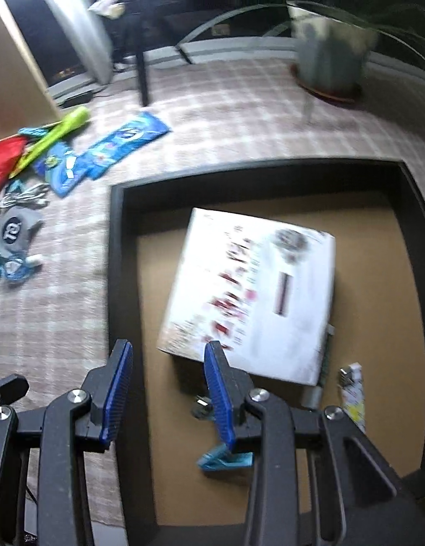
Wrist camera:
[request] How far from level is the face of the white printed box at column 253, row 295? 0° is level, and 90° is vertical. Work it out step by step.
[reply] Normal (right, down, forward): (-0.07, -0.32, -0.95)
Up: (-0.08, -0.31, -0.95)
Result: 1 deg
